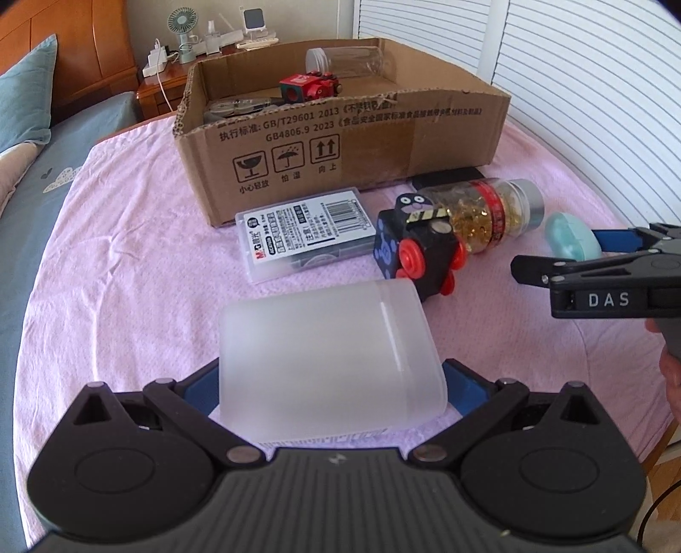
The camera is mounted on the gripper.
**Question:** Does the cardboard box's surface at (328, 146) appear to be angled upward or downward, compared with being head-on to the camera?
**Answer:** Down.

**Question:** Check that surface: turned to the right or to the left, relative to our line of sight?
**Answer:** Right.

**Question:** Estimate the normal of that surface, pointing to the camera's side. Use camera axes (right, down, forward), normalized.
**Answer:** x=0.36, y=0.75, z=-0.56

